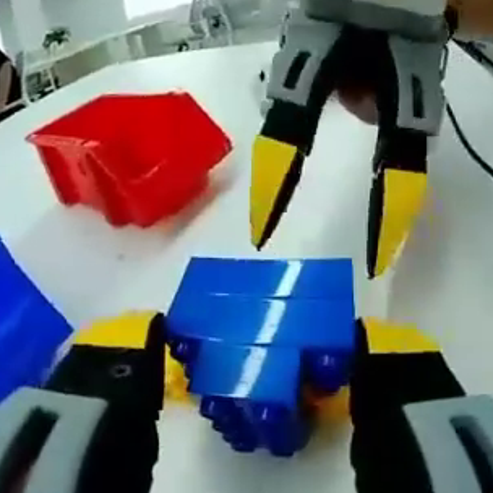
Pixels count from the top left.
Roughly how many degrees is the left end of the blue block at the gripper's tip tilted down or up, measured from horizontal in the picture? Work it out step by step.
Ends: left (178, 272); right (352, 277)
Result: 2° up
